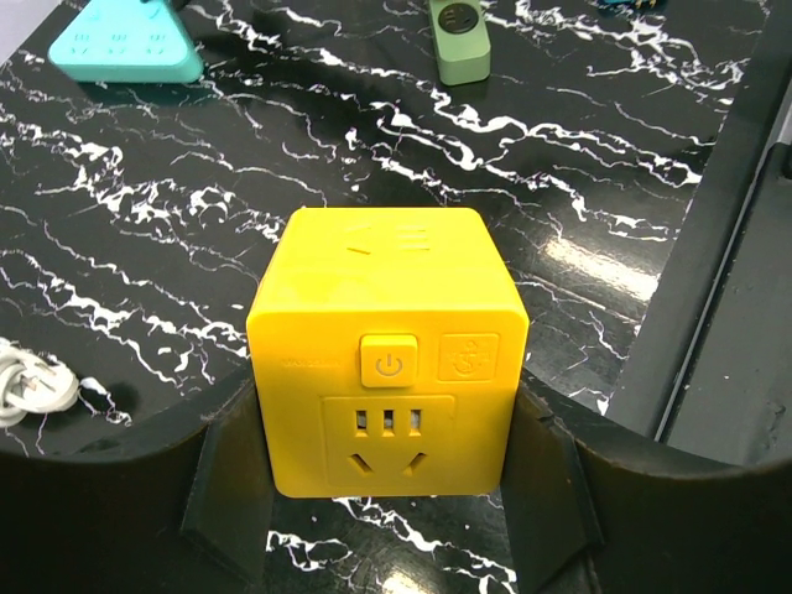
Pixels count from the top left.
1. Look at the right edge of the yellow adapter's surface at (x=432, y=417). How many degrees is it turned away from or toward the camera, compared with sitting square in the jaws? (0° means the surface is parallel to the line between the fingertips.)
away by 2°
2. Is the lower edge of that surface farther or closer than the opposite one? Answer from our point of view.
farther
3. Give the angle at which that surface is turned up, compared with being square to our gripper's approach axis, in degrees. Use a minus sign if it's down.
20
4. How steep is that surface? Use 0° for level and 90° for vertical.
49°
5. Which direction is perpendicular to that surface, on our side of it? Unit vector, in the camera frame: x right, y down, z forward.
[0.02, 0.49, -0.87]
